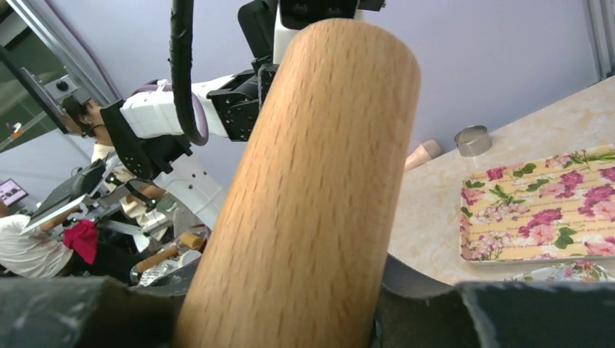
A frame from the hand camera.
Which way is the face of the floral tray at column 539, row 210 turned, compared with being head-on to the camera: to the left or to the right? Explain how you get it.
Normal (right, down, forward): x=-0.52, y=-0.76, z=-0.38
Result: left

